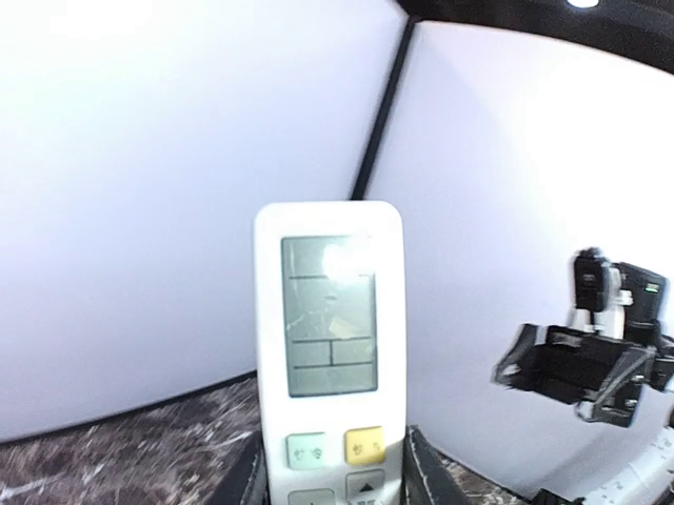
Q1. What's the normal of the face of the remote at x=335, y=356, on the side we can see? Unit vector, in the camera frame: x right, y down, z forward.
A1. x=0.10, y=-0.07, z=-0.99

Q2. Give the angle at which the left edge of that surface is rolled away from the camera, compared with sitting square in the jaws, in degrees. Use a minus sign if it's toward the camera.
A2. -5

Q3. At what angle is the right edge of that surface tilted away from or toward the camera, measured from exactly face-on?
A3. Away by 6 deg.

